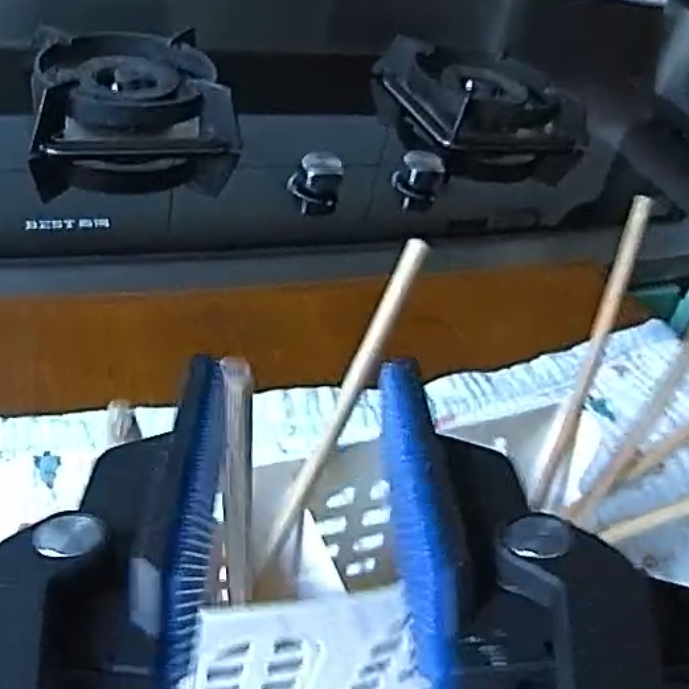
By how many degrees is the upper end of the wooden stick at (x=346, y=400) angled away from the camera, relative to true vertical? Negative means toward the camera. 27
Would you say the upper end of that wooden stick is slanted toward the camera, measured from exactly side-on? Yes
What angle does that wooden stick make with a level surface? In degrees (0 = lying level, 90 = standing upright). 61°
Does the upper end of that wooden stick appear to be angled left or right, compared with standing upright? Right
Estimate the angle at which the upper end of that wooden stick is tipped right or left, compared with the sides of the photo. Right by 26°
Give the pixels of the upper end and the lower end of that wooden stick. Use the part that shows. (x=421, y=240) and (x=267, y=558)
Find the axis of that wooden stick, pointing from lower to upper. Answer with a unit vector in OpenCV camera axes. x=0.41, y=-0.89, z=-0.19
